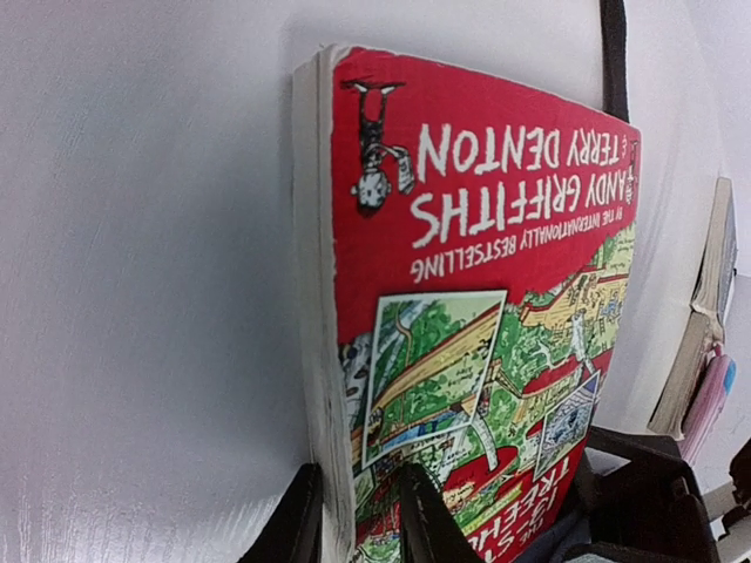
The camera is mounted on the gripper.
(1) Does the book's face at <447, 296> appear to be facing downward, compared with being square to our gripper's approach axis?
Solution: no
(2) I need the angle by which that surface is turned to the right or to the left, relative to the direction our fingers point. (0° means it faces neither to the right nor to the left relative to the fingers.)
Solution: 32 degrees to the right
